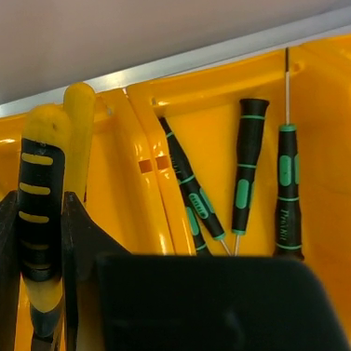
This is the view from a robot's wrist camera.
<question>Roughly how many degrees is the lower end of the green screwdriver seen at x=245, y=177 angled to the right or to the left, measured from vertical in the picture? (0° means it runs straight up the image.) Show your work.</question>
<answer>Ends: lower x=235, y=254; upper x=255, y=99
Result: Left by 7 degrees</answer>
